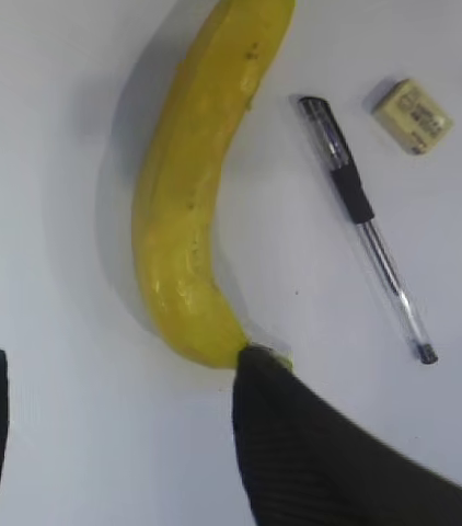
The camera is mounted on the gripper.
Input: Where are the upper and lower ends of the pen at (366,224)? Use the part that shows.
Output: (307,95) and (431,364)
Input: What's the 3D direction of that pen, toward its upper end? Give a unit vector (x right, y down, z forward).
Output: [-0.43, -0.85, -0.30]
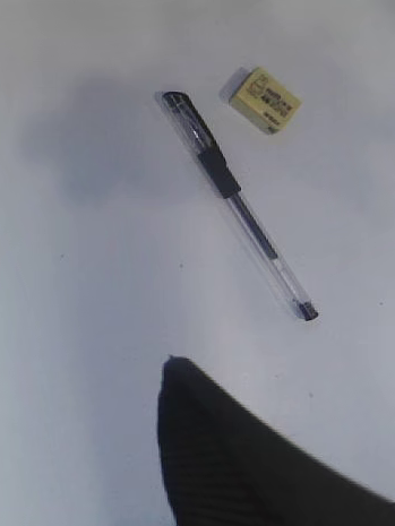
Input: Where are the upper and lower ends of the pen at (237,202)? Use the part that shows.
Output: (168,90) and (311,320)
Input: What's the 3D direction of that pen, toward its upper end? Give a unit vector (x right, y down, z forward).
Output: [-0.50, -0.83, -0.25]
